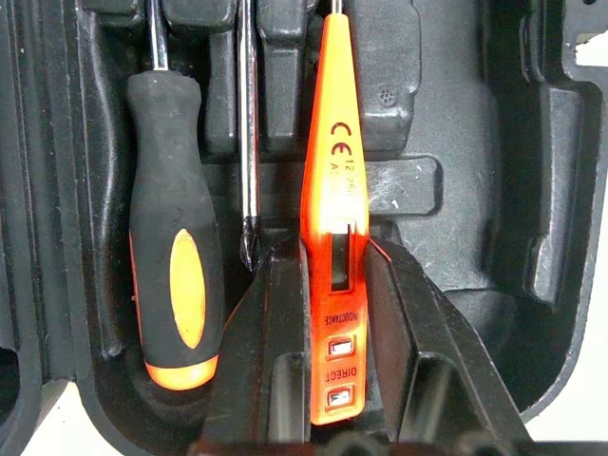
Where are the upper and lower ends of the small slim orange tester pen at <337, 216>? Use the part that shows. <335, 0> and <338, 425>
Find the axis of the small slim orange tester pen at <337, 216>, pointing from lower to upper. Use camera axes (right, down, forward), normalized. x=-0.01, y=-1.00, z=-0.04
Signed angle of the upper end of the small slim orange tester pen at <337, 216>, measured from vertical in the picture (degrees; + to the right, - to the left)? 0
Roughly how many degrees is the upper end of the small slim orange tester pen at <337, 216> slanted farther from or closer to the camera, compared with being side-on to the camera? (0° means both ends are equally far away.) 1 degree closer
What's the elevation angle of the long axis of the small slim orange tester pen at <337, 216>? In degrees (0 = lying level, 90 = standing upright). 3 degrees
